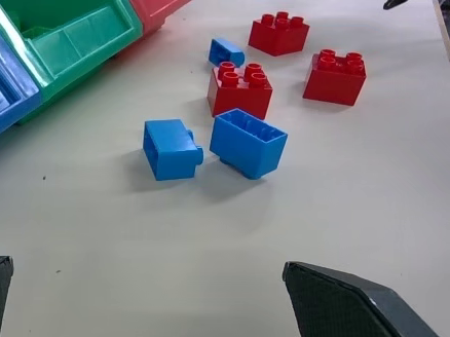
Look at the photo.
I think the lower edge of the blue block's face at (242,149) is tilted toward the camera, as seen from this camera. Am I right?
no
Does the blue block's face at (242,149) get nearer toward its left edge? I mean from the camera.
no
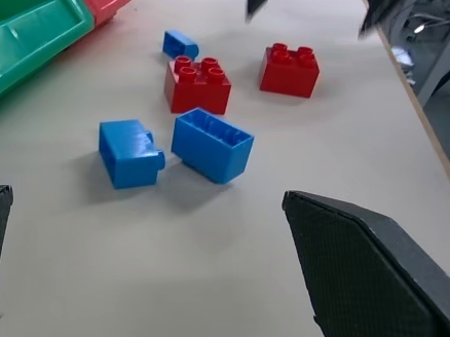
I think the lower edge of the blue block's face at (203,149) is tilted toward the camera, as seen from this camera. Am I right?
no
